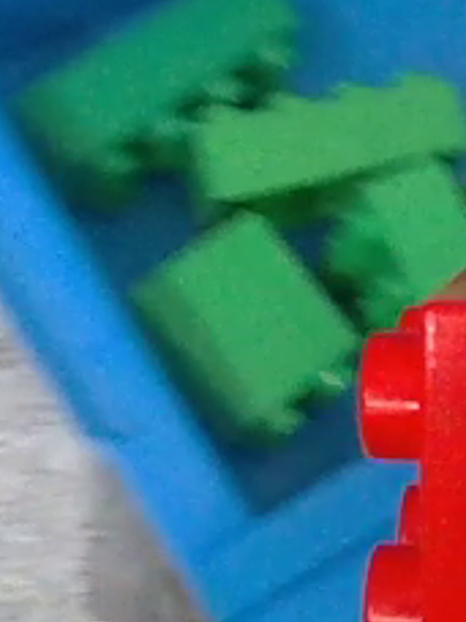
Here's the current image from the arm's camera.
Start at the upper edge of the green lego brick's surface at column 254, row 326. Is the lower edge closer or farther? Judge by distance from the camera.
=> closer
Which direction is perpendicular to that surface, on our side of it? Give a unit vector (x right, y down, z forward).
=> x=0.10, y=-0.27, z=-0.96
